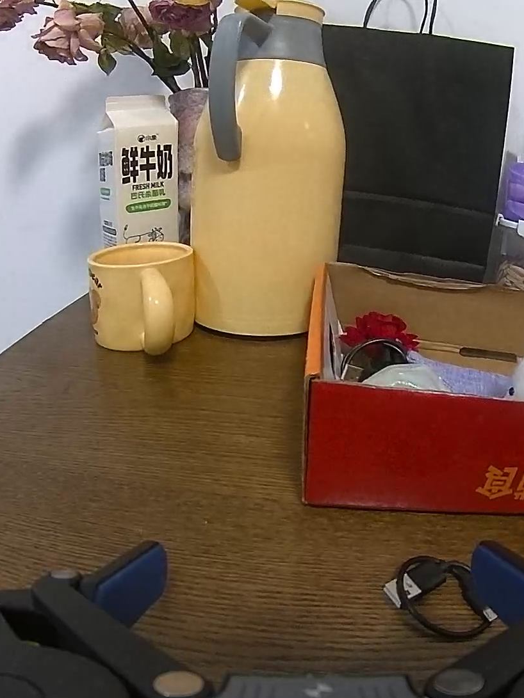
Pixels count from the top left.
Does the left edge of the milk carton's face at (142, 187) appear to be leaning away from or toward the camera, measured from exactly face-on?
Toward.
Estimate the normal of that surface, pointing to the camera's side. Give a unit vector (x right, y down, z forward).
(0.53, 0.33, -0.78)
